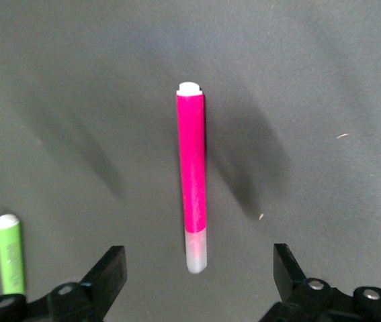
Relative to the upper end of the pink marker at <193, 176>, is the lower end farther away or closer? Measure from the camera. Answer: farther away
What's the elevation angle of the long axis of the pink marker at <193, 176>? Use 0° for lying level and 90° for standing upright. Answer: 1°
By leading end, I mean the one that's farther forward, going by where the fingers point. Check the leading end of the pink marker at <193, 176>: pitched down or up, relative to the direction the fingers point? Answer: down
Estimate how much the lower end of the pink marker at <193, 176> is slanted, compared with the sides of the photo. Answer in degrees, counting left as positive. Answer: -2
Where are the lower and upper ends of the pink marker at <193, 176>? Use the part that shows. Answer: <197, 273> and <189, 82>
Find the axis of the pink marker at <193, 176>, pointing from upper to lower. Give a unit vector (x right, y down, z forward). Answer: (0.04, 0.94, 0.33)
